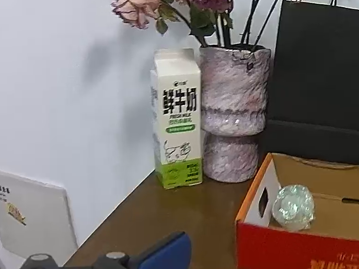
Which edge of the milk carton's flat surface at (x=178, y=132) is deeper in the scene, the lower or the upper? Lower.
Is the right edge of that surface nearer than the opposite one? No.
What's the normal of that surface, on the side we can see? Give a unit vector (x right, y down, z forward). [0.25, 0.29, -0.93]
